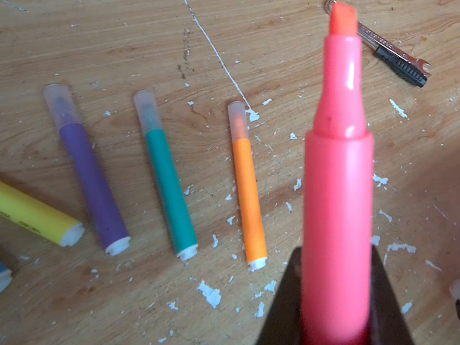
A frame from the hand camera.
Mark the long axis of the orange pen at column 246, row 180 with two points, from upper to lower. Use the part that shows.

column 235, row 101 and column 258, row 269

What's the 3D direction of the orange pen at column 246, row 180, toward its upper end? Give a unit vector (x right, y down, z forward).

x=-0.15, y=-0.96, z=0.24

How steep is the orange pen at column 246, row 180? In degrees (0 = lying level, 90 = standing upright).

1 degree

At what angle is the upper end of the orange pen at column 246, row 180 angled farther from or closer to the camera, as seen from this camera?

farther from the camera by 13 degrees

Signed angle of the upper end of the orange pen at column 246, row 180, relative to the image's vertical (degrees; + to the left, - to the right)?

8

